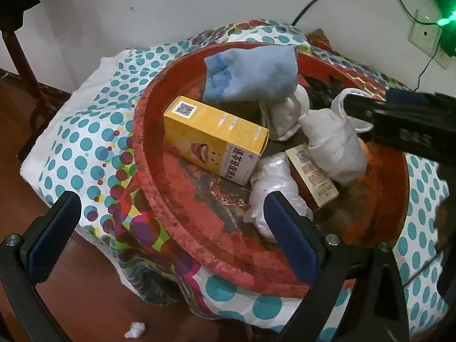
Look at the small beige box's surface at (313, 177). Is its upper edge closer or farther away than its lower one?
farther away
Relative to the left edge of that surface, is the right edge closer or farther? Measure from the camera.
farther
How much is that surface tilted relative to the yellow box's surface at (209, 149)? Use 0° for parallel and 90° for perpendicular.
86 degrees
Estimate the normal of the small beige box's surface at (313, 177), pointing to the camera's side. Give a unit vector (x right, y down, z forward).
[0.13, -0.48, -0.87]
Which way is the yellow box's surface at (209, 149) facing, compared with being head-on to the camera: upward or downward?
down
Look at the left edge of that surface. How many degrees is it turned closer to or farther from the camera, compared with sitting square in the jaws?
farther by 32 degrees
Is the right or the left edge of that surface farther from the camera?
left
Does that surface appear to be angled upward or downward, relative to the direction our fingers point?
down
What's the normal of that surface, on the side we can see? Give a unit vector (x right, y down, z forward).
[-0.38, 0.74, -0.55]
